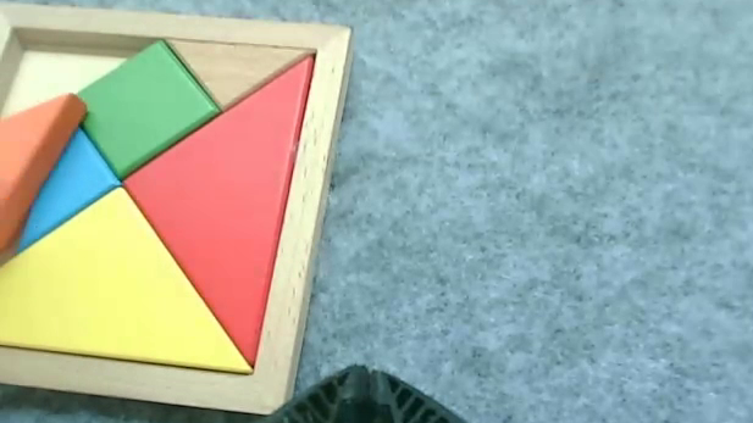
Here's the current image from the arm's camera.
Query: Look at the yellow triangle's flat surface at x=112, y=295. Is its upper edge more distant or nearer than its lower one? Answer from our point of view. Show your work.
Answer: Normal (right, down, forward): (-0.08, -0.38, -0.92)
Result: More distant.
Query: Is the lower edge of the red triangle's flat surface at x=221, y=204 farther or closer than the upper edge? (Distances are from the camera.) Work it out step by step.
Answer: Normal (right, down, forward): (-0.06, -0.40, -0.92)
Result: Closer.
